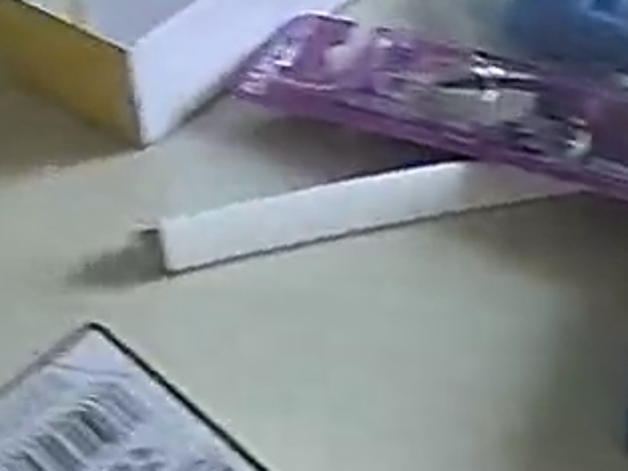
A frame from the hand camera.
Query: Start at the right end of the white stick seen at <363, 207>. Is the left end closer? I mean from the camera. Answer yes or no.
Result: yes
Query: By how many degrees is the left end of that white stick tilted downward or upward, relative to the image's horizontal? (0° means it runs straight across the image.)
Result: 10° down
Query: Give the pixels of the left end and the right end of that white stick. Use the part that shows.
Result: <153, 251> and <574, 173>
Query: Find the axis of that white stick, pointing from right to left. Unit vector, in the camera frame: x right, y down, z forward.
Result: [-0.97, 0.20, -0.16]
